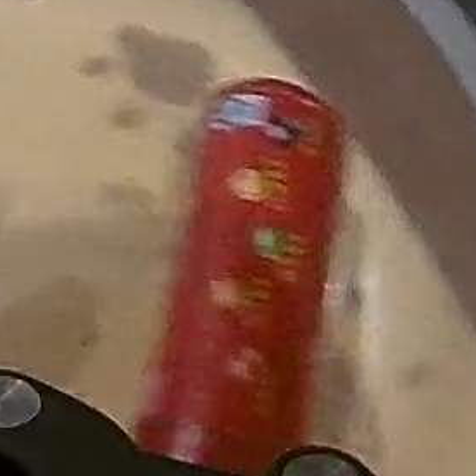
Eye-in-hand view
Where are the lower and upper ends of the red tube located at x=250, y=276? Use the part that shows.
x=218, y=472 and x=270, y=78

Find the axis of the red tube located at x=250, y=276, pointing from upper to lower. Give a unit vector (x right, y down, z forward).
(-0.09, 0.86, -0.51)

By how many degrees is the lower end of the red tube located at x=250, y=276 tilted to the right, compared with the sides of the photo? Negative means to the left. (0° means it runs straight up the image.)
-7

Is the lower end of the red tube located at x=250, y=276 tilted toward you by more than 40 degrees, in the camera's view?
No

